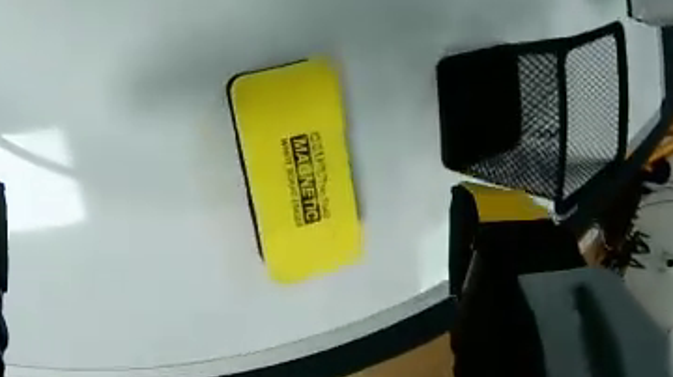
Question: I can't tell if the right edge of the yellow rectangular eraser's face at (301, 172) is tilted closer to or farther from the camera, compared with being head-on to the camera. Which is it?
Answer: Farther

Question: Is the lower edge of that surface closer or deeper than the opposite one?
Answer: Deeper

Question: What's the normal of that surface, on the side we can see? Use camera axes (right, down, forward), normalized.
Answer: (0.35, 0.29, -0.89)

